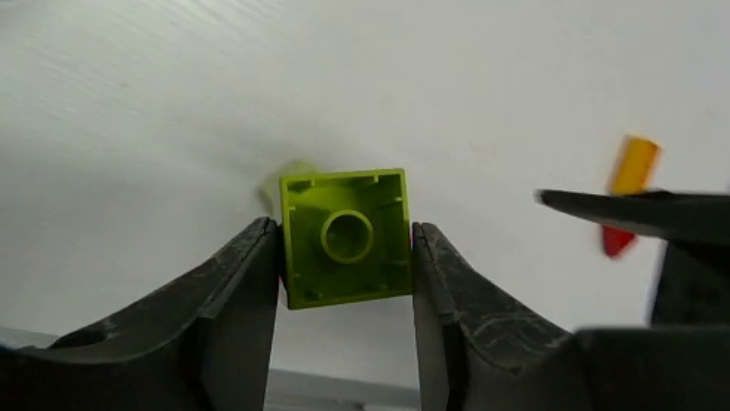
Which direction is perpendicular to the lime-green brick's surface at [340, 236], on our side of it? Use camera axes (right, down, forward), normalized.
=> (0.13, -0.11, -0.99)
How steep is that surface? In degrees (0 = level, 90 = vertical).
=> 40°.
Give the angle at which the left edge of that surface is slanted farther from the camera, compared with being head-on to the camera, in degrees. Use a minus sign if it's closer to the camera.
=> -5
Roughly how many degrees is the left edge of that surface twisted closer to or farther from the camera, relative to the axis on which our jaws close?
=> Closer to the camera by 8°.
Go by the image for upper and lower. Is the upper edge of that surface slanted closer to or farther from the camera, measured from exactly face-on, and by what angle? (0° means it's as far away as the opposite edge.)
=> Farther from the camera by 4°.
